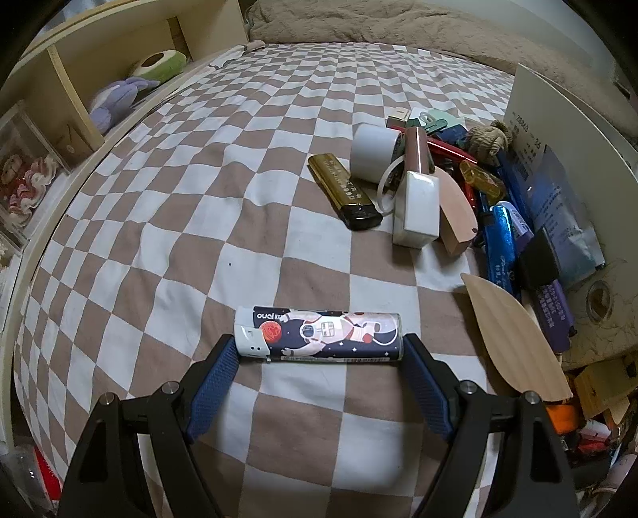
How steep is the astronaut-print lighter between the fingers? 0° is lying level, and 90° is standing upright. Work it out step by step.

Ends: right 403,338; left 234,329
Axis, left to right (right, down, forward): [1.00, 0.05, 0.00]
Up: [-0.02, -0.54, -0.84]
Result: 3 deg

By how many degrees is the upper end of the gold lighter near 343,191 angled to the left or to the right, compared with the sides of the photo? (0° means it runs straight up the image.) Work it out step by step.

Ends: upper 316,152; lower 368,231
Result: Left by 34 deg

